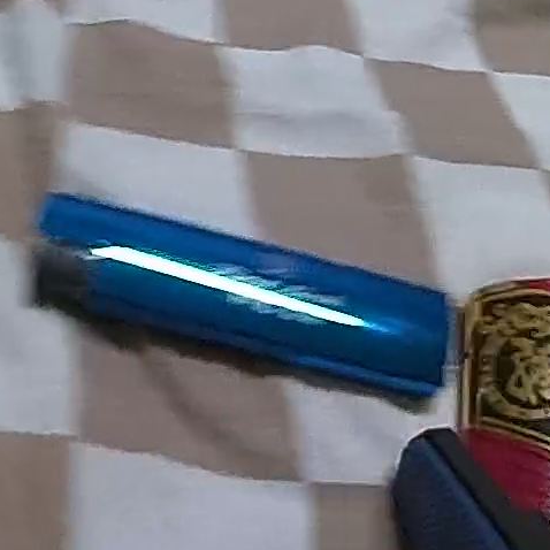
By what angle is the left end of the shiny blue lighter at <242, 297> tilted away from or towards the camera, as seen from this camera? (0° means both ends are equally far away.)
towards the camera by 5 degrees

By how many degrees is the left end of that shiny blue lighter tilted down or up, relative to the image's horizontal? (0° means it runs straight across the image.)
up by 15 degrees

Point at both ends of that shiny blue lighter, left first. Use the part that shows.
<34, 241> and <450, 352>

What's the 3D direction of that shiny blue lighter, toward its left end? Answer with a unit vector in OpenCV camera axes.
(-0.96, -0.26, -0.11)

